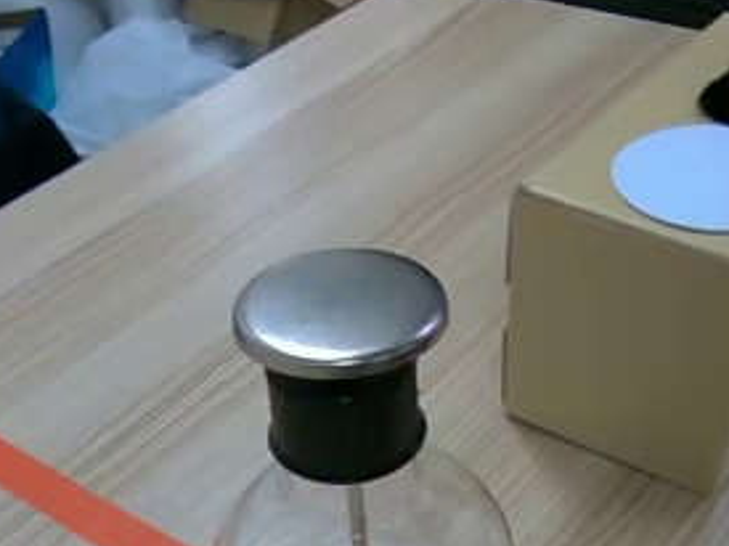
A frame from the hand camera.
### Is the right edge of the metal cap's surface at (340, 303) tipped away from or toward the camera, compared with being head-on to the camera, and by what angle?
6° toward.

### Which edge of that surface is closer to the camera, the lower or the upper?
Lower.

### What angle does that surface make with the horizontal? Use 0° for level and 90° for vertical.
3°.

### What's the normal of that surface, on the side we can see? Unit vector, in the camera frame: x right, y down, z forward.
x=-0.04, y=-0.83, z=-0.55

